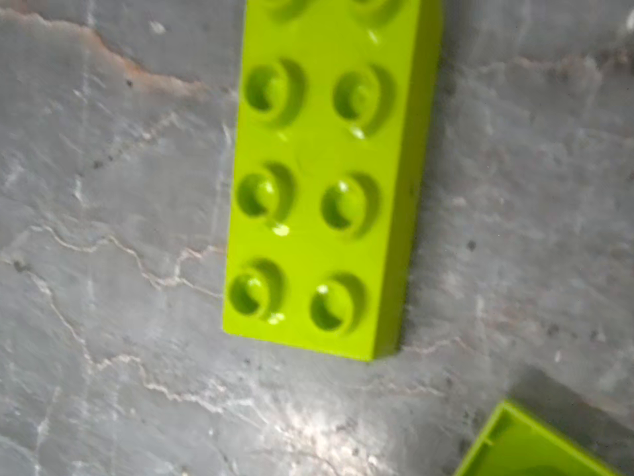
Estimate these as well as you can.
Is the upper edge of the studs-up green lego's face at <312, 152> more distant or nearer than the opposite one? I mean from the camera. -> more distant
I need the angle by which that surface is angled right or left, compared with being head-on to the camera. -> left by 25 degrees
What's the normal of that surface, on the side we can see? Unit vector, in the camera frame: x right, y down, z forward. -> x=-0.41, y=-0.16, z=-0.90
